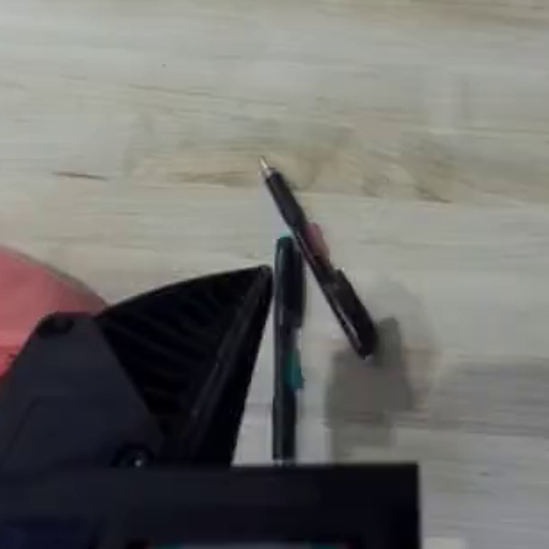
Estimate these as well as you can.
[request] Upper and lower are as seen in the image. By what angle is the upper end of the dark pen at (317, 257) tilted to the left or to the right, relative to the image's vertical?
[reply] 30 degrees left
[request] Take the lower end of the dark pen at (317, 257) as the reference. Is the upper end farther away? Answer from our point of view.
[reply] yes
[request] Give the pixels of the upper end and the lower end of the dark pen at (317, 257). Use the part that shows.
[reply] (260, 159) and (374, 353)
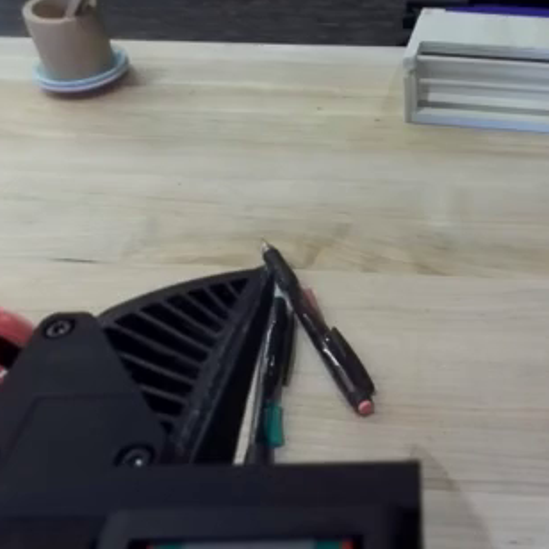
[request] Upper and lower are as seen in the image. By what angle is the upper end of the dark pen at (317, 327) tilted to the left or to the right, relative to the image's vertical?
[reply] 34 degrees left
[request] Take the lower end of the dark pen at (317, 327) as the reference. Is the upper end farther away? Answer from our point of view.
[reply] yes
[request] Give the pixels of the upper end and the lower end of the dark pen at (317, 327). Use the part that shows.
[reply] (262, 244) and (374, 410)
